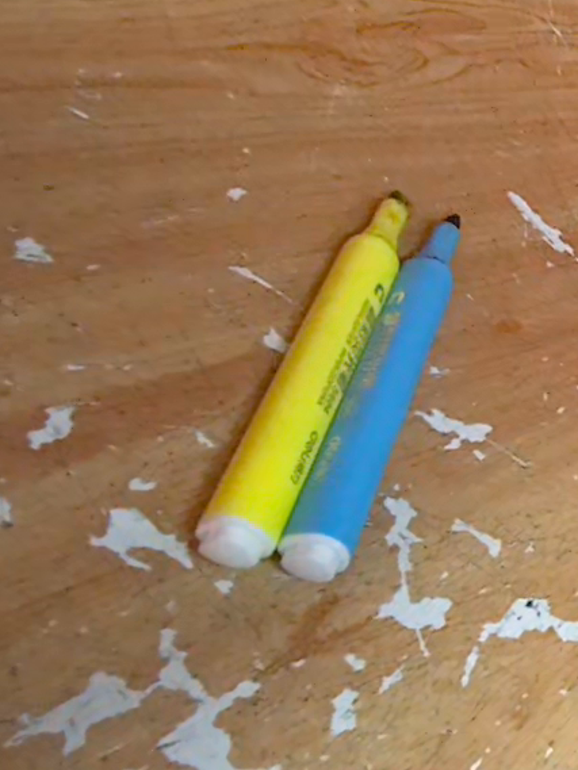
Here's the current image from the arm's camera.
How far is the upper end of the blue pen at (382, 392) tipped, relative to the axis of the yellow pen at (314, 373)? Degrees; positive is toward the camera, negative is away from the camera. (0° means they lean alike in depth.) 0
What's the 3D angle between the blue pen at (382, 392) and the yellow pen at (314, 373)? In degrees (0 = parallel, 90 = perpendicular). 1°
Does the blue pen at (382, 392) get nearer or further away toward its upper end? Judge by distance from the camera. further away
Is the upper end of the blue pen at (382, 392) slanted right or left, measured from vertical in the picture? right
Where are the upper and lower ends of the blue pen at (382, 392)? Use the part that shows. (453, 215) and (307, 580)
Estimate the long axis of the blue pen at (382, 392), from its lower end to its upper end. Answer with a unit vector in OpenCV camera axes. [0.33, -0.76, 0.56]
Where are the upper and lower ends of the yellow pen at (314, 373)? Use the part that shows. (400, 193) and (222, 565)
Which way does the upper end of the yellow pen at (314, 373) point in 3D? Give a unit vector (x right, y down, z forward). [0.34, -0.76, 0.55]
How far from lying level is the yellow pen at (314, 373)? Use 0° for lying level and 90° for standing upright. 0°
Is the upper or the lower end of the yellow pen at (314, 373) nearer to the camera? the lower end
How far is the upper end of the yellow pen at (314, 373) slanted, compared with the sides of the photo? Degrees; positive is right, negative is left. 26
